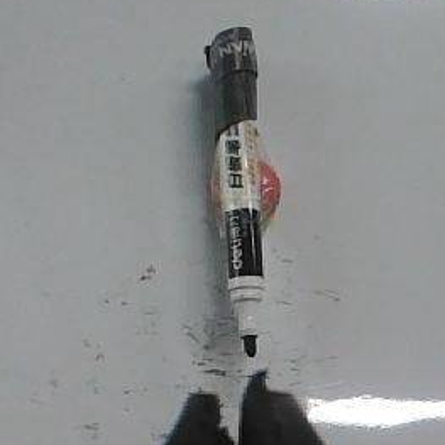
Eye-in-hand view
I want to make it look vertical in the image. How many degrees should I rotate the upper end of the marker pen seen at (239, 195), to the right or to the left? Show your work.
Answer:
Ends: upper (229, 28); lower (249, 356)
Result: Turn it 4 deg right
